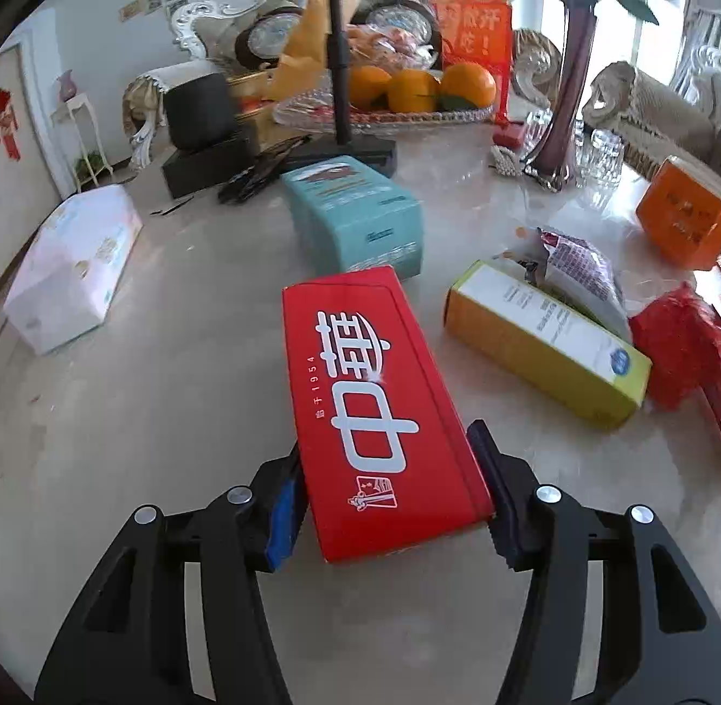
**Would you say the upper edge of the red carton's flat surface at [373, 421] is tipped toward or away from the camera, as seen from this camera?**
away from the camera

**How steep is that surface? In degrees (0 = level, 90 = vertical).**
1°

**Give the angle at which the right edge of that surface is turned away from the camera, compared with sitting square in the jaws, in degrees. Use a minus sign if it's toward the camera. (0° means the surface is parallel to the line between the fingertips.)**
0

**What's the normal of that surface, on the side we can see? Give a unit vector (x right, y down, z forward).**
[-0.07, -0.58, -0.81]

